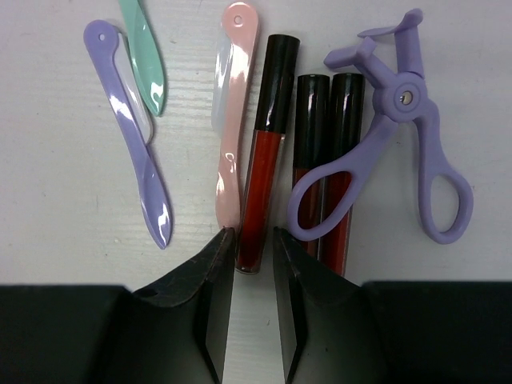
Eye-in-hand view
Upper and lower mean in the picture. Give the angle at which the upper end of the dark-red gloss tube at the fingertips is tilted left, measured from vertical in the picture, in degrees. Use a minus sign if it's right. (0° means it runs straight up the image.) -10
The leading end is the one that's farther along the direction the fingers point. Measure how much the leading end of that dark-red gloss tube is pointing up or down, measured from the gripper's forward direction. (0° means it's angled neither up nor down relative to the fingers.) Up by 53°
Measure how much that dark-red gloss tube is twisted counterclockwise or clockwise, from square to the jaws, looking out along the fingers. Clockwise by 12°
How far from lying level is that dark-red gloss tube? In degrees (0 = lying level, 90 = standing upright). 1°
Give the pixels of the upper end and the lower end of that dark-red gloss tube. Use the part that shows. [286, 35] and [246, 273]
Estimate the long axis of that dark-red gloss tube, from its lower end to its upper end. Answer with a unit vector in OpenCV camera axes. [0.16, -0.97, -0.21]
